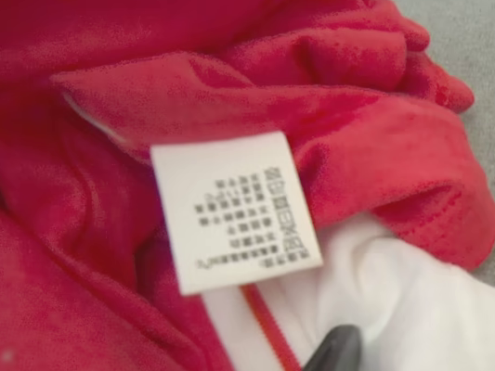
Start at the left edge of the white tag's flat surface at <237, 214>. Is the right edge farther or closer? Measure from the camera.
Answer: Closer
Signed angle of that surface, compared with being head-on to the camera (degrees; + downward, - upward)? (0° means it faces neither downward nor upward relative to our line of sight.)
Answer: -31
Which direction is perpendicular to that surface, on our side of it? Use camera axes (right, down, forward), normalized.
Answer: x=-0.17, y=-0.56, z=-0.81
